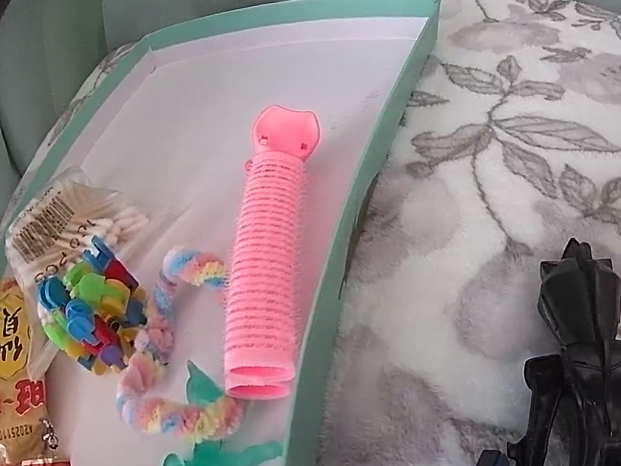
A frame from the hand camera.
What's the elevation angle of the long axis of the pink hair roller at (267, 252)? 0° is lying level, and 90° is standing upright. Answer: 1°
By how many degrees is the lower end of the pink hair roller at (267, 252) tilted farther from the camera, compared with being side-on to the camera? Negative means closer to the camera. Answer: -43
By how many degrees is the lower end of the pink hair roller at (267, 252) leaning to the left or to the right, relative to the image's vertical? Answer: To the left by 5°
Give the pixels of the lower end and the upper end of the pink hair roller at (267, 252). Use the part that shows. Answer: (266, 399) and (291, 107)
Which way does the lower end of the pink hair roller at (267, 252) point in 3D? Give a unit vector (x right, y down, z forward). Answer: x=0.00, y=0.76, z=-0.65
